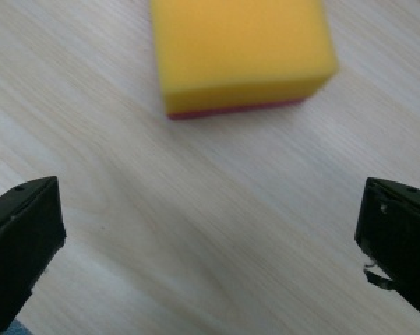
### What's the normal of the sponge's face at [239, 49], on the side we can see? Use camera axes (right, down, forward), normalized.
x=0.11, y=-0.12, z=-0.99

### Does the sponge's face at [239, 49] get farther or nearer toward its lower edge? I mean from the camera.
Nearer

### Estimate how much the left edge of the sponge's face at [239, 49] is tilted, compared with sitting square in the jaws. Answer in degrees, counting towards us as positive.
1

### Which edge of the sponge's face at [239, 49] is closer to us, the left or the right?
Left

